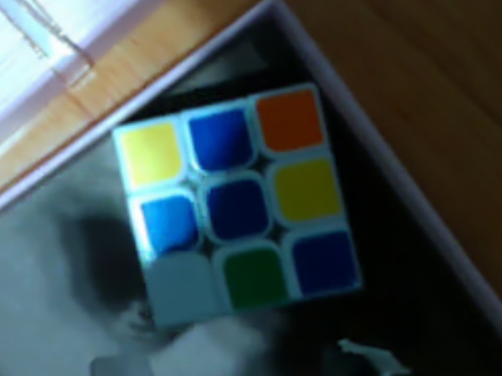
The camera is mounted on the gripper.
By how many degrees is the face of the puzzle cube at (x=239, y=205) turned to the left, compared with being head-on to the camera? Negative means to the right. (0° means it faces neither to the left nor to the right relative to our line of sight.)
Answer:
-5
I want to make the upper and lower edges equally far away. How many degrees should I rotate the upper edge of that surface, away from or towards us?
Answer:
turn it 4 degrees away from us
